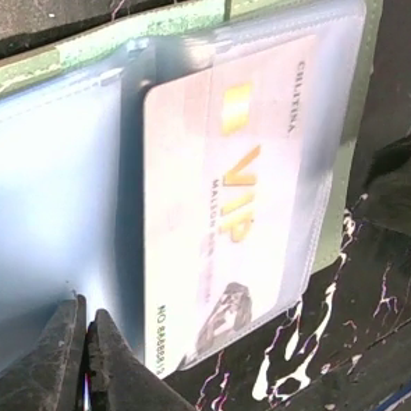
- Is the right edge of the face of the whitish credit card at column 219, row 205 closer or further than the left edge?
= further
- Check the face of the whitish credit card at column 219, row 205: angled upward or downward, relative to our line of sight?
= downward
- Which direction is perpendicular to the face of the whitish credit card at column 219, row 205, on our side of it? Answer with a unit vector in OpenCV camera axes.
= x=0.70, y=0.39, z=-0.60
